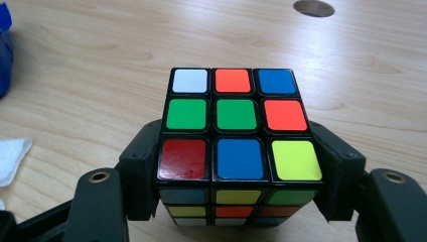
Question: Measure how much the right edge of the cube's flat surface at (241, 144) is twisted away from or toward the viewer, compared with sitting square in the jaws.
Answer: 1 degree away

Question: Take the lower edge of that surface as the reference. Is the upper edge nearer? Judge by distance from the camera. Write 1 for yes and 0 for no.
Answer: 0

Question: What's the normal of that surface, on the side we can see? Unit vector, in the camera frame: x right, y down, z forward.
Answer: [0.03, -0.55, -0.83]

